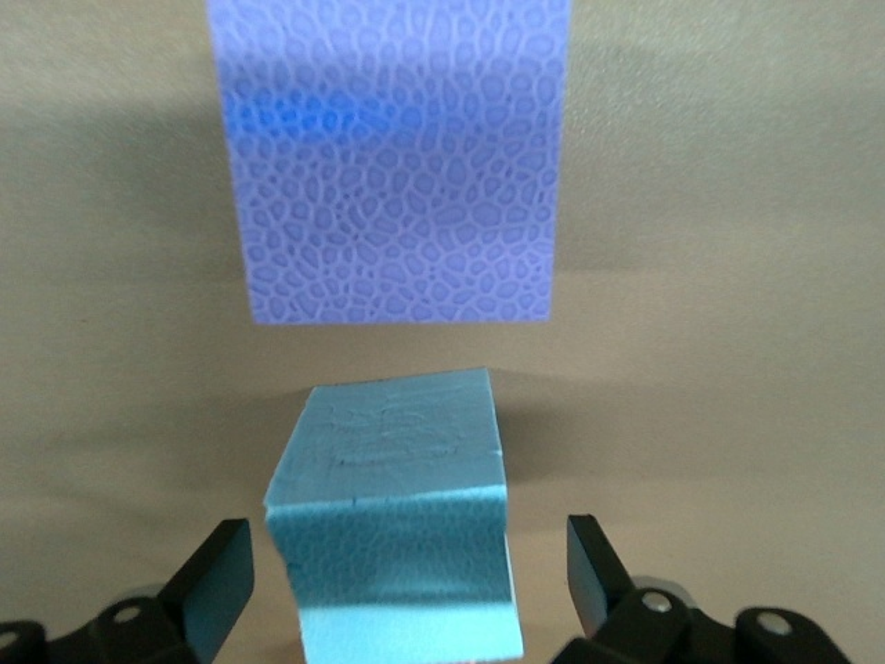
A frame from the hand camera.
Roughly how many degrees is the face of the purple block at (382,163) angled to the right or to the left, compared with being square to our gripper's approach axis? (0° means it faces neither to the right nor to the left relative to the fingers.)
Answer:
2 degrees to the left
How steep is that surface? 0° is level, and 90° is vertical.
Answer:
2 degrees
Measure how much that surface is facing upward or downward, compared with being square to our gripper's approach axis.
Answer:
15 degrees downward
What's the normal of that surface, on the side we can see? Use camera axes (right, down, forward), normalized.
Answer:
[-0.02, 0.36, -0.93]
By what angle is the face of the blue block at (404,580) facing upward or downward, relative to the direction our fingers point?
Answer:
12 degrees downward
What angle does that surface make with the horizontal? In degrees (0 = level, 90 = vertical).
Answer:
4 degrees
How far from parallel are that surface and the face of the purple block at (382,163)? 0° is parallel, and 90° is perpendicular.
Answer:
4 degrees
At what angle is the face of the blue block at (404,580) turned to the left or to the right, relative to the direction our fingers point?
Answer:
0 degrees
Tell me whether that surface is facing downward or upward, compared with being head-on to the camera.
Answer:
Downward
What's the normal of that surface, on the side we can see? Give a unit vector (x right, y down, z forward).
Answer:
[0.01, 0.31, -0.95]
